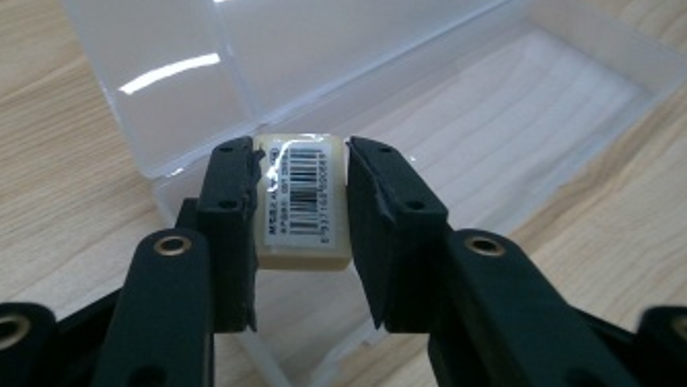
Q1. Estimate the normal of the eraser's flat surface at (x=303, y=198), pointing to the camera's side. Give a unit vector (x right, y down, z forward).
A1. (0.17, -0.46, -0.87)

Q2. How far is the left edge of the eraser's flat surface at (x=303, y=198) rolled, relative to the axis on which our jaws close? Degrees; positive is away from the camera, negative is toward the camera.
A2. -1

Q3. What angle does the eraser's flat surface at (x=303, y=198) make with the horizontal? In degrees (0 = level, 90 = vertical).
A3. 6°

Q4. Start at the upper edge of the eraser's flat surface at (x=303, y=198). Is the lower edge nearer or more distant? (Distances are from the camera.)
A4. nearer

